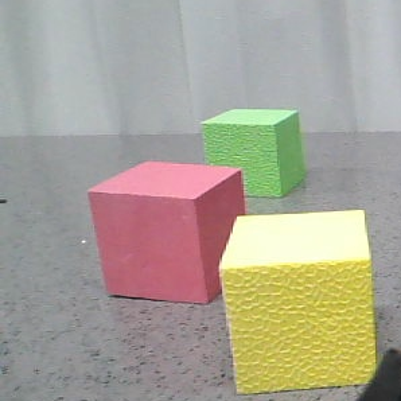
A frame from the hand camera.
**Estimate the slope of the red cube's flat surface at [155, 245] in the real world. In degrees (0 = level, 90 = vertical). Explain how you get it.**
Normal (right, down, forward): x=-0.46, y=0.31, z=-0.83
Up: x=-0.12, y=-0.95, z=-0.29
Result: 90°

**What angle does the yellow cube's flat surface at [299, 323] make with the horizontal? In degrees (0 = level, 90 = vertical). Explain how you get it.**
Normal (right, down, forward): x=-0.16, y=0.29, z=-0.94
Up: x=-0.12, y=-0.95, z=-0.29
Result: 89°

